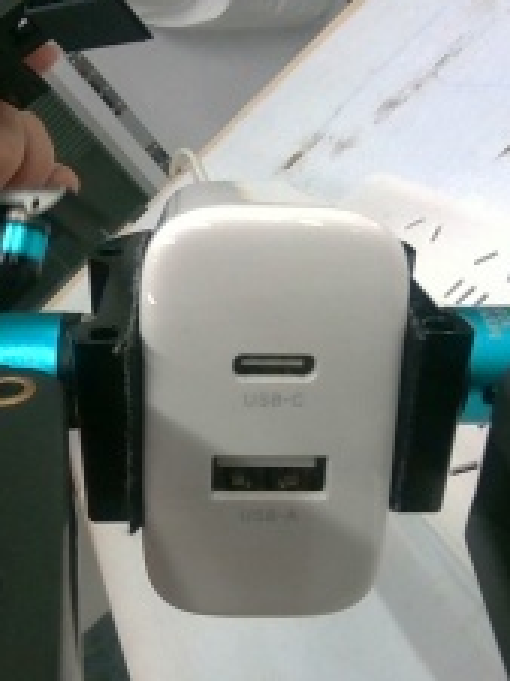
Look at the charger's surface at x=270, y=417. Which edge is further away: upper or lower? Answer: Lower
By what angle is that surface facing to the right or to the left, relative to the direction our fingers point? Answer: Left by 2 degrees
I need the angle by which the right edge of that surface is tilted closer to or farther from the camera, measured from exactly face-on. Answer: Farther by 6 degrees
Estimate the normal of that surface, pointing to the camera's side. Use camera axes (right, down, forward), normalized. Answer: x=0.07, y=0.26, z=-0.96
